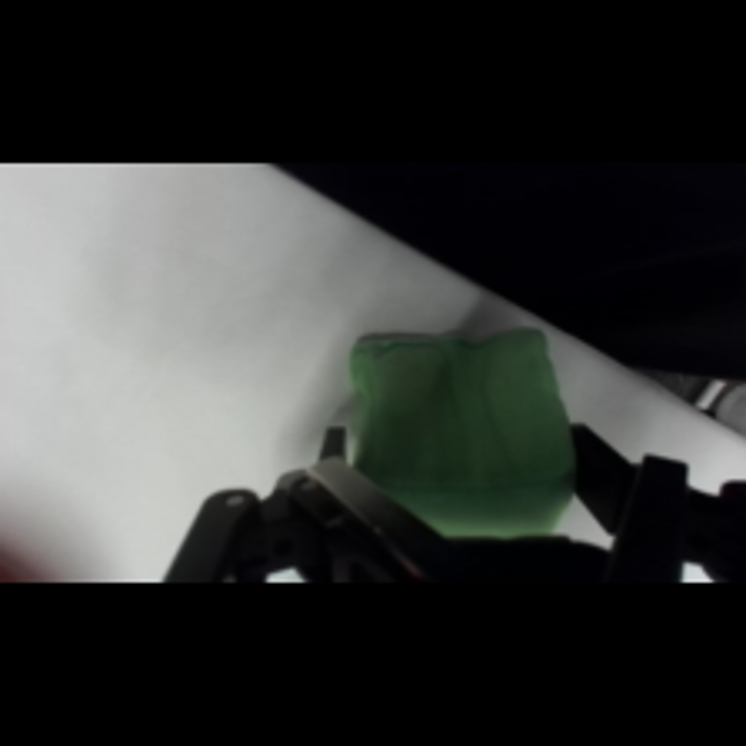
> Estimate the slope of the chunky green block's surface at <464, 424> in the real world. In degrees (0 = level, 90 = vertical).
36 degrees
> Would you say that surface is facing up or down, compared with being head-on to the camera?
up
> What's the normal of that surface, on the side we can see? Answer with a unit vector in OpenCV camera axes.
x=-0.07, y=-0.45, z=-0.89
